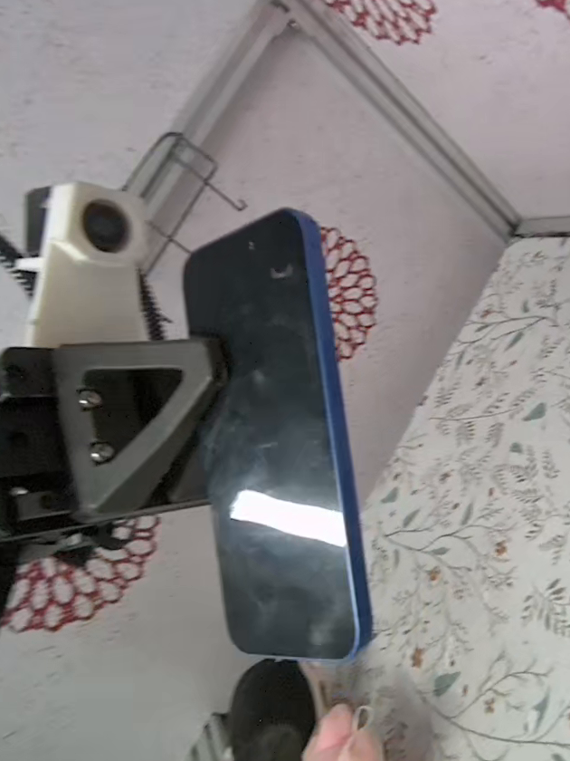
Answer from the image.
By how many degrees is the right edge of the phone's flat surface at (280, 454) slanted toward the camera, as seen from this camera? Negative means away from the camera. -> 51
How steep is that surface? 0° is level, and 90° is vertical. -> 36°.
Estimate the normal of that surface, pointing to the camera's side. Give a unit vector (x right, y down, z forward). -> (-0.77, 0.01, -0.64)
